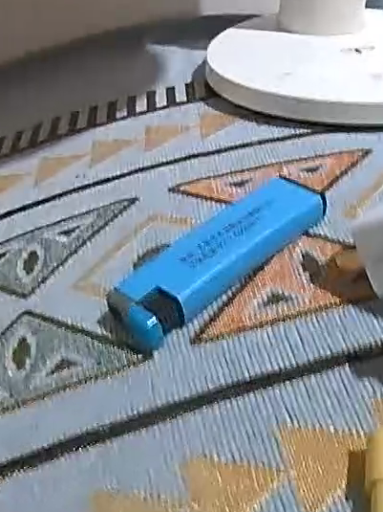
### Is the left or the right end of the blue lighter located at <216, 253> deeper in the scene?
right

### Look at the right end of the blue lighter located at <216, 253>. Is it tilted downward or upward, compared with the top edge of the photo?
up

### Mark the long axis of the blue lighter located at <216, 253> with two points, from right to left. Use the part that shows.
<315, 184> and <122, 330>

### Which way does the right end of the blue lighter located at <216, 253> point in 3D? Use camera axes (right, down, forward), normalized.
(0.71, -0.52, 0.47)

